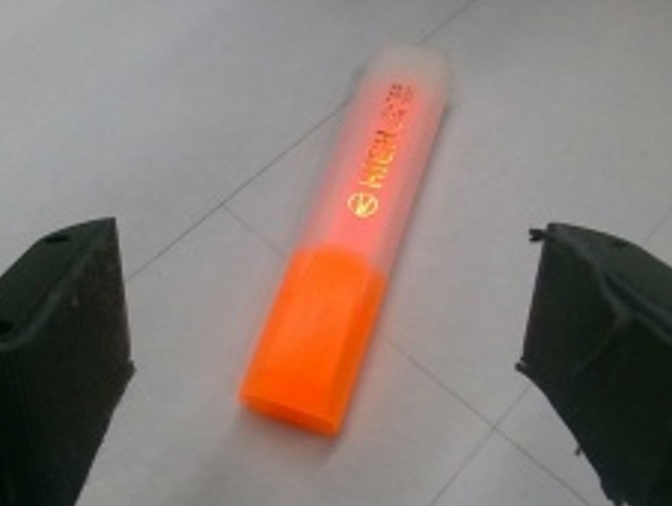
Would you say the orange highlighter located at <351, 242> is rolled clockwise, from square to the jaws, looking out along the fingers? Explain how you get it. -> Ends: upper <420, 47>; lower <287, 422>
Axis, lower to upper (right, down, forward): (0.29, -0.80, 0.52)
Fingers: (-0.07, -0.19, 0.98)
Result: Yes.
